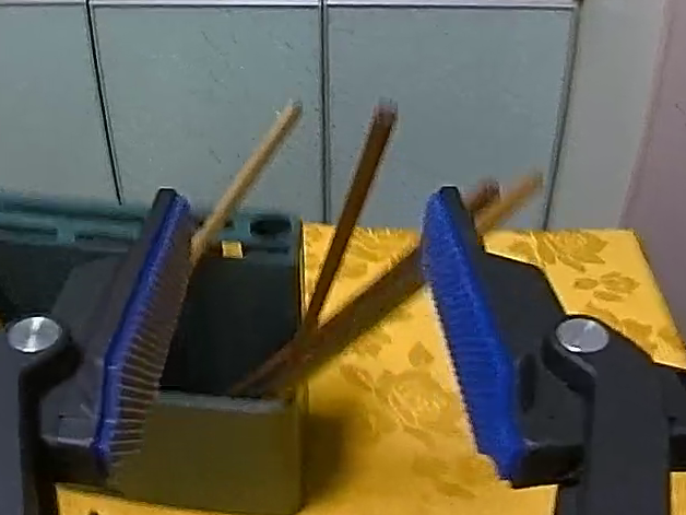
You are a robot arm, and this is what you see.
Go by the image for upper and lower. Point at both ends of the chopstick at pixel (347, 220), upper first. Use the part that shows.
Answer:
(390, 102) and (302, 337)
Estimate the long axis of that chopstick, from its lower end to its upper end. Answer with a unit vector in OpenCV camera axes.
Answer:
(0.26, -0.68, -0.69)
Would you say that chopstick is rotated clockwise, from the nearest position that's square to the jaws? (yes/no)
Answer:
yes
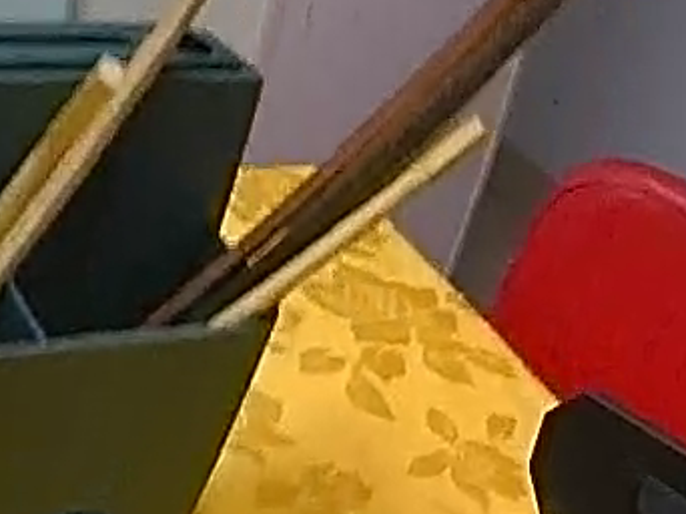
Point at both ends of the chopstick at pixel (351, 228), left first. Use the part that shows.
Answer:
(216, 331) and (482, 121)
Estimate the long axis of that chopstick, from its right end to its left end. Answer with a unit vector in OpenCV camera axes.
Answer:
(-0.81, 0.57, 0.17)
